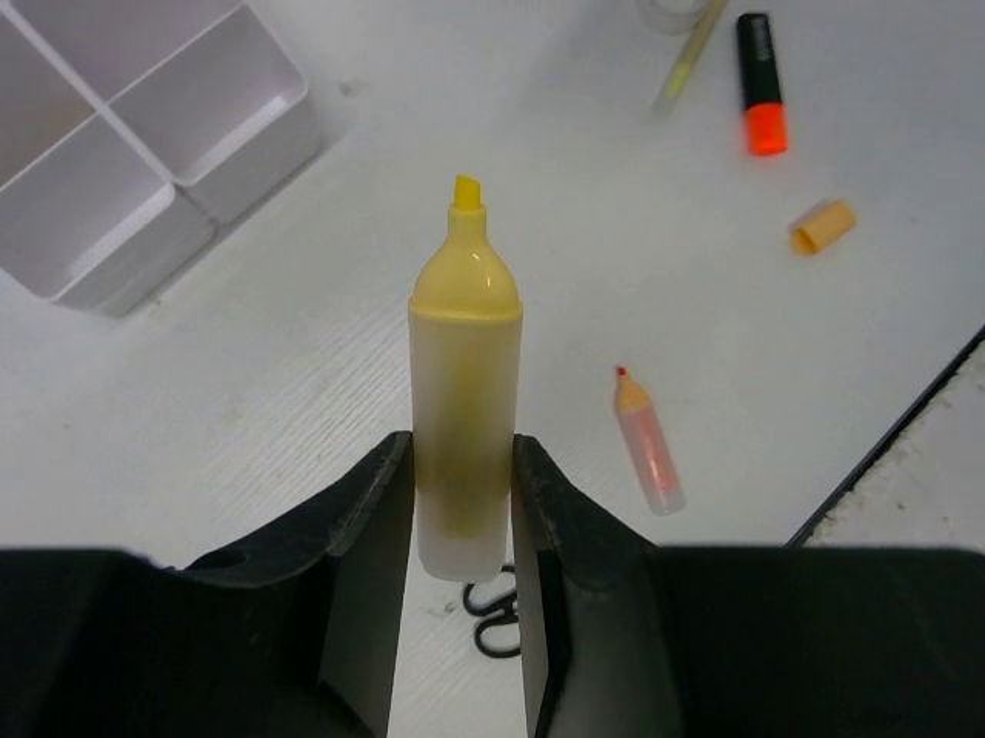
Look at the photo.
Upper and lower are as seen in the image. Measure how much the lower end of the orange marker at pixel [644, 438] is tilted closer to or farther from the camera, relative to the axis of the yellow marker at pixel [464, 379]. Closer by 25 degrees
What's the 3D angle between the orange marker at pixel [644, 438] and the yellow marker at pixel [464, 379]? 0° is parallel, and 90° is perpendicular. 38 degrees
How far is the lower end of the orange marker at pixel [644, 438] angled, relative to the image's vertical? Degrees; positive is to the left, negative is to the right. -20
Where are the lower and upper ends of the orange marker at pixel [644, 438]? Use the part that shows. [671, 513] and [619, 366]
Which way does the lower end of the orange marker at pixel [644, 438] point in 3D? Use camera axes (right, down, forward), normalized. x=0.34, y=0.94, z=-0.03
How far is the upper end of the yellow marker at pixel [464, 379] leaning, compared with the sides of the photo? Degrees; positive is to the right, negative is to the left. 1
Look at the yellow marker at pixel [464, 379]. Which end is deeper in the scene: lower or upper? Lower
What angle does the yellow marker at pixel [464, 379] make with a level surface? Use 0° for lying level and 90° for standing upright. 34 degrees
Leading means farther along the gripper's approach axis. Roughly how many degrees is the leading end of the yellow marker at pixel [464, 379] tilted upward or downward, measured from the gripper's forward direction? Up by 70 degrees
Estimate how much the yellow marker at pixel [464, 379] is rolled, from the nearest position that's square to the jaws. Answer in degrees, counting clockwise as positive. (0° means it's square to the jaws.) 2
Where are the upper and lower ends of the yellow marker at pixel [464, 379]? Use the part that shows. [469, 177] and [459, 581]
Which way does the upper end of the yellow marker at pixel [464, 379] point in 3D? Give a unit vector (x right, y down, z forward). x=0.05, y=-0.87, z=-0.49
